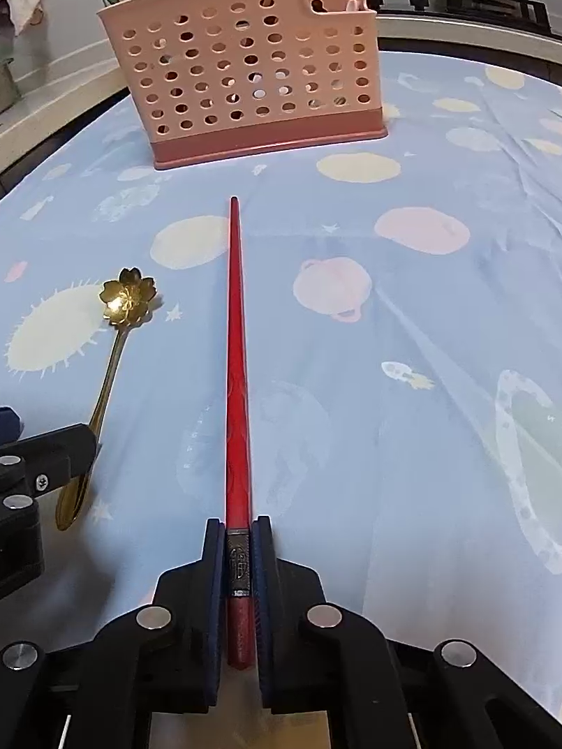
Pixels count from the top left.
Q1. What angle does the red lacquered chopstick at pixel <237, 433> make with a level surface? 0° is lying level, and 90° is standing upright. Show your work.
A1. Ends: upper <234, 197>; lower <240, 669>
Axis, lower to upper (right, down, forward): (-0.07, -0.75, 0.66)
Up: (-0.14, -0.61, -0.78)
Result: 2°

